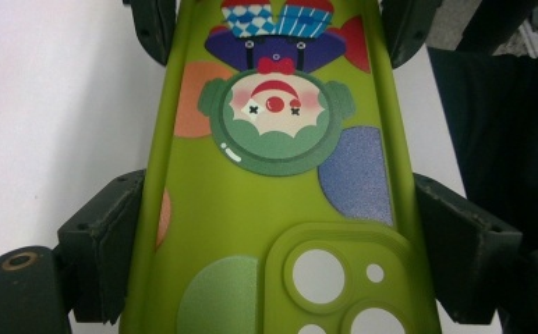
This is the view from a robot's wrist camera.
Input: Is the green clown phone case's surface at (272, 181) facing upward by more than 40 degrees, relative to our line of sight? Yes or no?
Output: no
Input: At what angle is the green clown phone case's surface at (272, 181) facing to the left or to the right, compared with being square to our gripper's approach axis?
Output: left by 4 degrees
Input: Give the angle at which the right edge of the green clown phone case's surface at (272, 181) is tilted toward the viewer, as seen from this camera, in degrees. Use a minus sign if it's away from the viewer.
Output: -3
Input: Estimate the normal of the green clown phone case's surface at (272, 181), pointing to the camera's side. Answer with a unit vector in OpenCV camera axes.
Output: [0.03, -0.41, -0.91]
